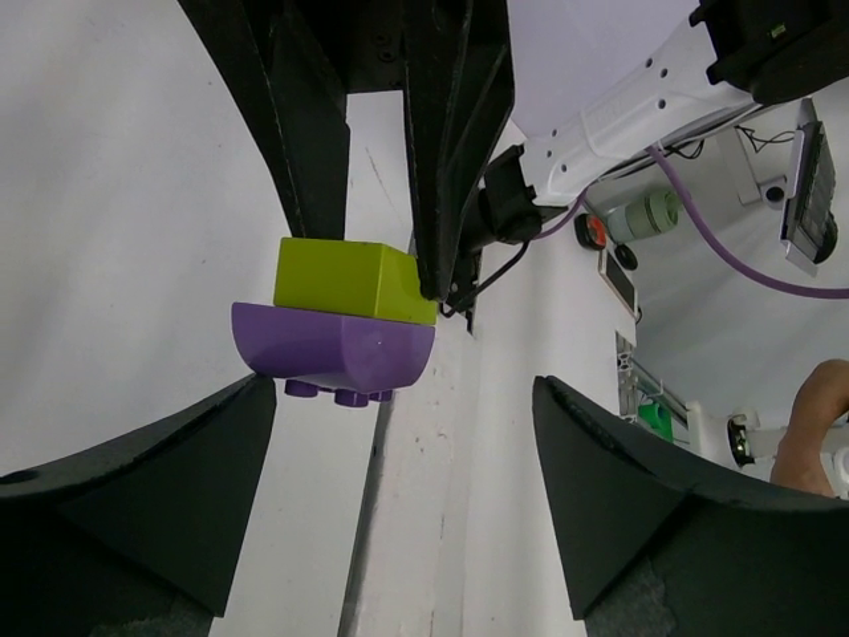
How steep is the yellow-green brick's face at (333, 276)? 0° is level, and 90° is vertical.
68 degrees
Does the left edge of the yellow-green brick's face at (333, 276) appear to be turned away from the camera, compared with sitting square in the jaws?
yes
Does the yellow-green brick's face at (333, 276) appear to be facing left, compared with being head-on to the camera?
yes
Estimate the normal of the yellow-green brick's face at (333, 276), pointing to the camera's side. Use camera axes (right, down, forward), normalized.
(-0.32, -0.06, -0.94)
